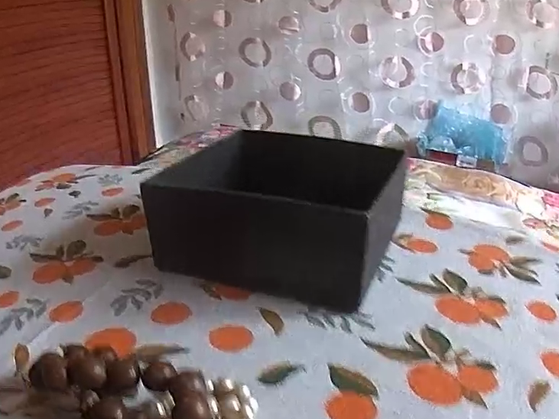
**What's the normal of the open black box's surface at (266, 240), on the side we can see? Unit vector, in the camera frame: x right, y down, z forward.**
x=-0.38, y=0.38, z=-0.85

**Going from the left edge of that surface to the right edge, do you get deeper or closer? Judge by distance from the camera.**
closer

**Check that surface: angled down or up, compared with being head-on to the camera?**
down

